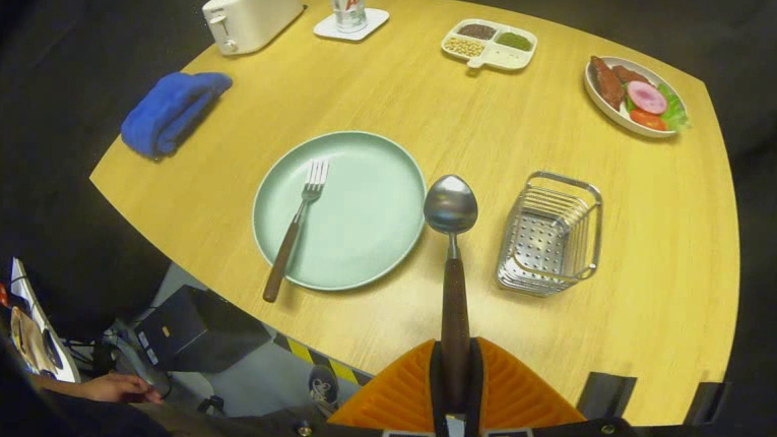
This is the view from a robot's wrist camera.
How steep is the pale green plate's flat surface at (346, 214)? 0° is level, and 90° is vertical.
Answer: 1 deg
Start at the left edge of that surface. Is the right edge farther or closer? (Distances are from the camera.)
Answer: Closer
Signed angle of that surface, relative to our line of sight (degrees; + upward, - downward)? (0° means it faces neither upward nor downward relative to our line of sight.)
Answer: 24
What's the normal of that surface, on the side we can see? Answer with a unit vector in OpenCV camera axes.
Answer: (-0.11, -0.39, -0.92)
